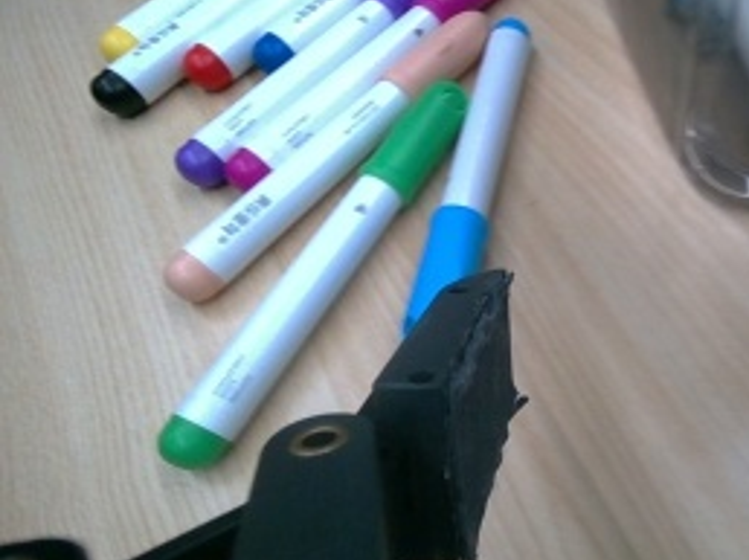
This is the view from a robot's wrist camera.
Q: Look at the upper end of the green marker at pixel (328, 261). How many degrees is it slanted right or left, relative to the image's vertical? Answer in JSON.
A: {"direction": "right", "degrees": 37}
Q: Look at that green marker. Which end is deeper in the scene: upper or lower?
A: upper
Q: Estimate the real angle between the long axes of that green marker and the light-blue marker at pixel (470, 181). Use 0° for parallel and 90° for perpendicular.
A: 16°
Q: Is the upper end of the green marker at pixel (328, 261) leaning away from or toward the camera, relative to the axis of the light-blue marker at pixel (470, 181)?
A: toward
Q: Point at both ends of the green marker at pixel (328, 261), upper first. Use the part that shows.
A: (461, 88) and (173, 464)
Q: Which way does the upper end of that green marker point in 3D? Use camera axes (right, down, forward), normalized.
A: (0.53, -0.80, 0.29)
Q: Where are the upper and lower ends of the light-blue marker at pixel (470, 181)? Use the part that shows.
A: (520, 20) and (423, 336)
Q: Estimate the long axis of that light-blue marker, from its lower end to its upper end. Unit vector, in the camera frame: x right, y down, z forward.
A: (0.29, -0.85, 0.44)
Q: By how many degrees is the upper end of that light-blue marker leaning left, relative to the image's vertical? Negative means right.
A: -17
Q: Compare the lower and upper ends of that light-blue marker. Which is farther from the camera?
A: upper
